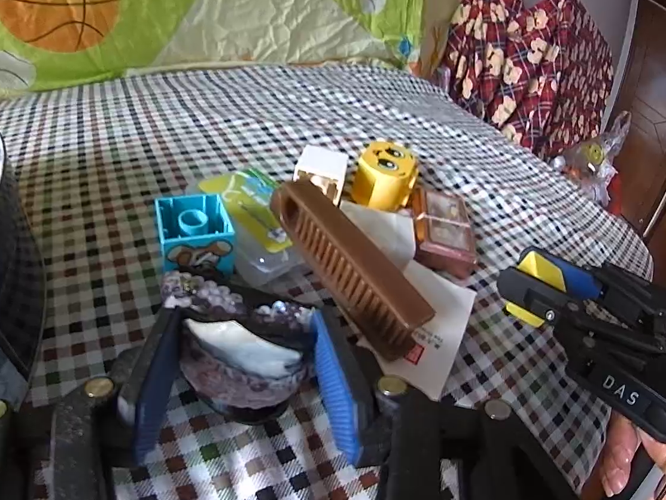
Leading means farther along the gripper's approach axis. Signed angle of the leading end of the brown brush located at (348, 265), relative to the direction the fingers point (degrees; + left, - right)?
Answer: 28
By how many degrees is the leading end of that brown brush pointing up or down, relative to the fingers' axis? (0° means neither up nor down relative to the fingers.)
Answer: Up by 28 degrees
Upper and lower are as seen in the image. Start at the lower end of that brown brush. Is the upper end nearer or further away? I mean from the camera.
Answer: Further away
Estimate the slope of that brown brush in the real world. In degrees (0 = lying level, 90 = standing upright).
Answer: 2 degrees
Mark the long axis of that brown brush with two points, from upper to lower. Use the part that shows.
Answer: (279, 186) and (415, 346)
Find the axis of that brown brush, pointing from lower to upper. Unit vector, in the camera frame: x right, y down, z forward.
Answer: (-0.57, -0.66, 0.49)
